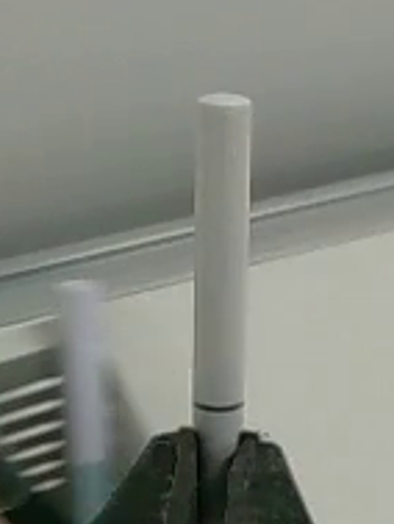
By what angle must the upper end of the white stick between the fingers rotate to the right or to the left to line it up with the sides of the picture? Turn it left by 2 deg.
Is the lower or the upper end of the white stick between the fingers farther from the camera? Lower.
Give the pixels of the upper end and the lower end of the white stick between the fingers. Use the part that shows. (226, 95) and (215, 486)
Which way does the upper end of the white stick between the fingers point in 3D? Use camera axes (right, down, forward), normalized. [0.02, -0.96, -0.28]
